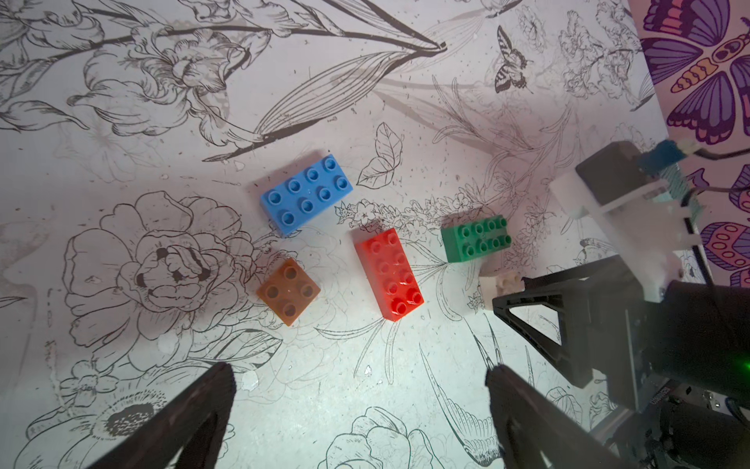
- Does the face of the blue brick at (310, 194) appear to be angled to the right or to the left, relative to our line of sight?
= right
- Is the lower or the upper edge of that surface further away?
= upper
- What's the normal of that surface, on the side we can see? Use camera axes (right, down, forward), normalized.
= [0.39, -0.14, -0.91]
